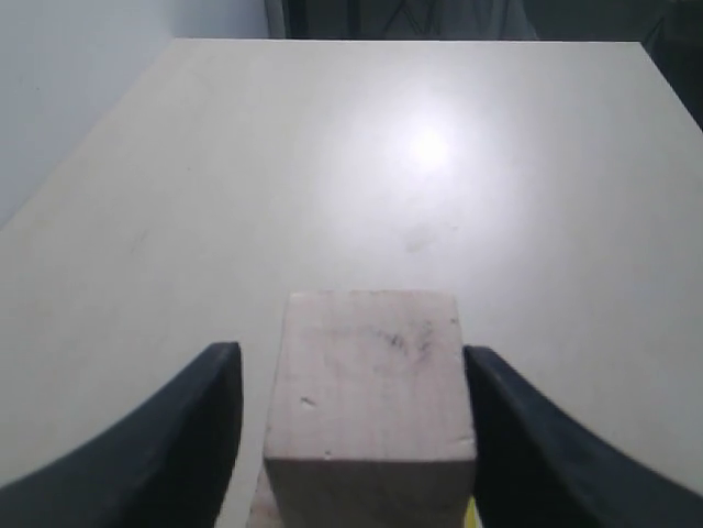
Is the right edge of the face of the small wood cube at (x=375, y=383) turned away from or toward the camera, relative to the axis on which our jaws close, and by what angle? toward the camera by 4°
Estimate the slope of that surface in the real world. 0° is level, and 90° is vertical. 2°
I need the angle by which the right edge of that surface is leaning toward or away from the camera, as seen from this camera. toward the camera by 3°
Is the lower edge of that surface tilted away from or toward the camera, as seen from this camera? toward the camera
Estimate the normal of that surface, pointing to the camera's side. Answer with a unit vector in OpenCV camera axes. [-0.07, -0.73, -0.68]
